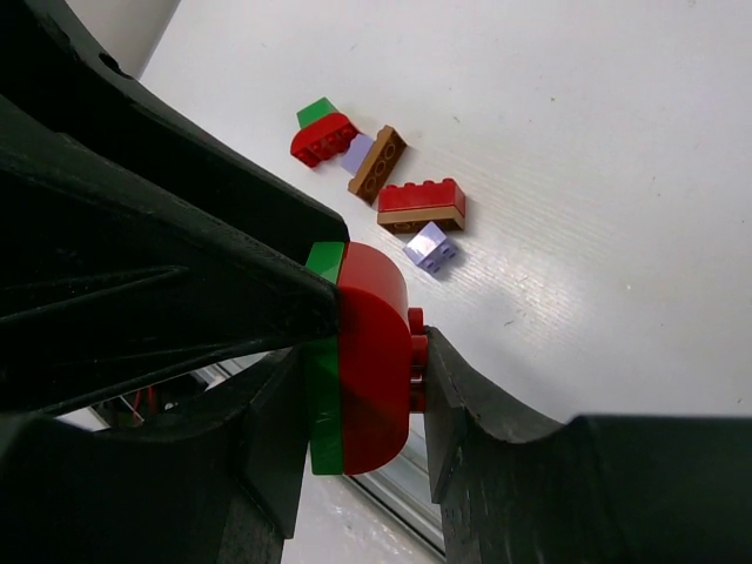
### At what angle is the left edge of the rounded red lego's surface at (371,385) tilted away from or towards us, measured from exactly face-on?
towards us by 1 degree

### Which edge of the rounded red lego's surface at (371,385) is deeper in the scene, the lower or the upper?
the lower edge

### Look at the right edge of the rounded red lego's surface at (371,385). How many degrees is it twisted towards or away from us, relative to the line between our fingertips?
away from us by 3 degrees

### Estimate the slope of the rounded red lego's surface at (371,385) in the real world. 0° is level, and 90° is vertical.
43 degrees

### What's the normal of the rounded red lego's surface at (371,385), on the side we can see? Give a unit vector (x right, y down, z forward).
x=0.02, y=0.40, z=-0.91

